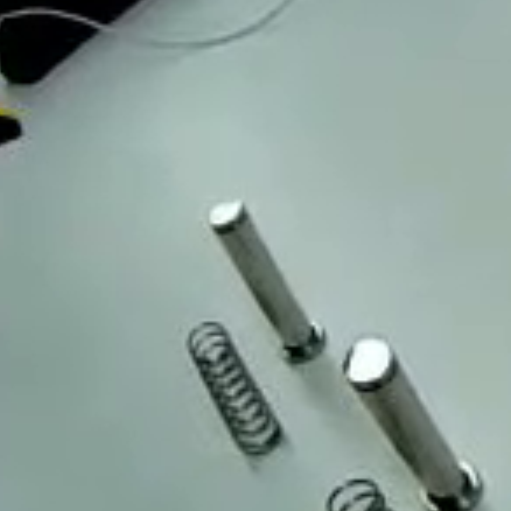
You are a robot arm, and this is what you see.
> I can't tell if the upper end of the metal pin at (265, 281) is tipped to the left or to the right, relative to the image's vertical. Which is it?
Left
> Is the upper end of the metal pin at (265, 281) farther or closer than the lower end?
Closer
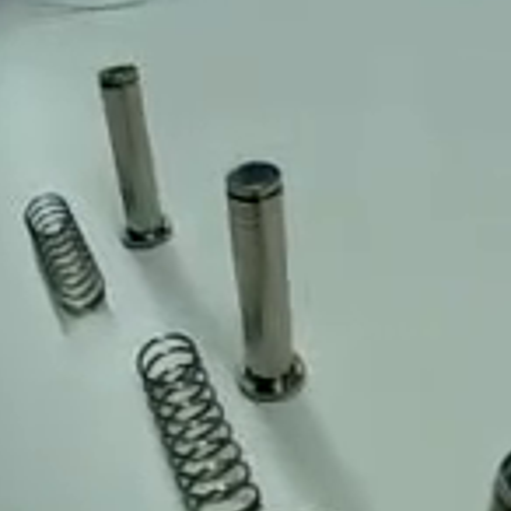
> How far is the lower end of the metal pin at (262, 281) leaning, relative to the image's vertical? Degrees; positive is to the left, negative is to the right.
-6
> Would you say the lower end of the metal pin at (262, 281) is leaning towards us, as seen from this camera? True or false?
False
